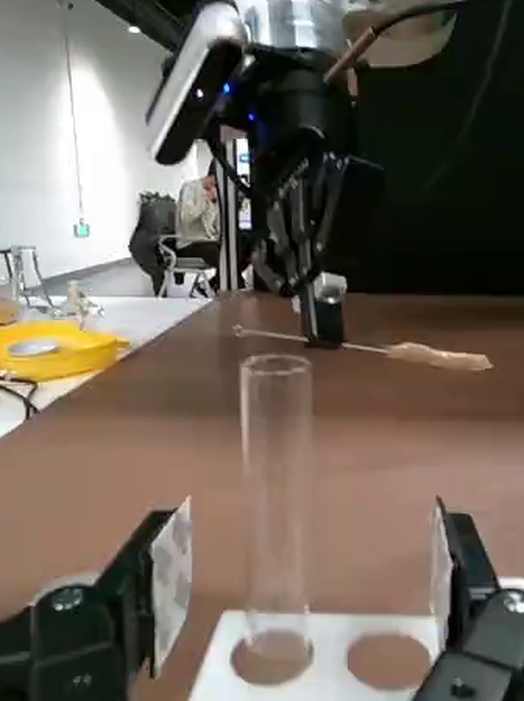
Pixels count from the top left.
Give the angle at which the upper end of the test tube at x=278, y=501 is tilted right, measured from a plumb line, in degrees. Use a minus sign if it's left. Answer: 3
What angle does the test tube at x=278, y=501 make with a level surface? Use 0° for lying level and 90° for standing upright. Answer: 87 degrees.
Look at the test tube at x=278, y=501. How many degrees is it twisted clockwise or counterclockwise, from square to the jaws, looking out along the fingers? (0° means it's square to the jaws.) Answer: Clockwise by 4 degrees.
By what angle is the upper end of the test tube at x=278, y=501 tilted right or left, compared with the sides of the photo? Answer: Right by 2 degrees.
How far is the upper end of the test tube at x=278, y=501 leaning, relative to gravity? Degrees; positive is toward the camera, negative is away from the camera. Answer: 2
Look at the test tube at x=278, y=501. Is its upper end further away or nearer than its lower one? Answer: Nearer.
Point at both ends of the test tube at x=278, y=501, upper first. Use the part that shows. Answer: x=283, y=355 and x=273, y=665
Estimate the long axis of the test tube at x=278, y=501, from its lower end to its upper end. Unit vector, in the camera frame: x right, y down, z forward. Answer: [0.02, -0.96, -0.29]
